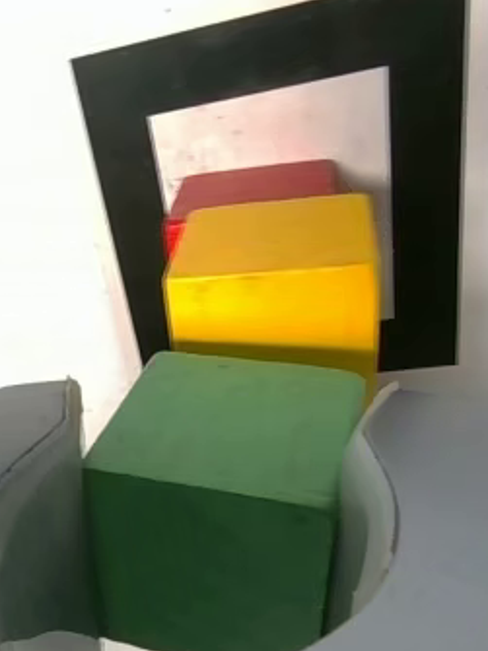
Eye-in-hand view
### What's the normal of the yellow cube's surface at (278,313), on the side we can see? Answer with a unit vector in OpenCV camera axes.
x=-0.14, y=0.36, z=-0.92

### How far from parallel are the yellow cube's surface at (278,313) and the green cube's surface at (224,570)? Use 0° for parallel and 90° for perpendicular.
2 degrees

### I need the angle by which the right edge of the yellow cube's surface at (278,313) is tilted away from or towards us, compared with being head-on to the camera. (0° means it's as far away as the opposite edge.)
towards by 6 degrees

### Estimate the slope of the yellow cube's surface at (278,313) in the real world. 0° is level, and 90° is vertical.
8 degrees

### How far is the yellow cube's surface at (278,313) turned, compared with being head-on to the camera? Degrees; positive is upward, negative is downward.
-20

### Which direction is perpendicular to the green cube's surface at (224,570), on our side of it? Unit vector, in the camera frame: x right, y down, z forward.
x=-0.18, y=0.37, z=-0.91

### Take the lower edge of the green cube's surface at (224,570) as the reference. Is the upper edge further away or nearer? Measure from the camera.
nearer

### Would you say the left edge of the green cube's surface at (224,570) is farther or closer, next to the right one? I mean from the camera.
farther

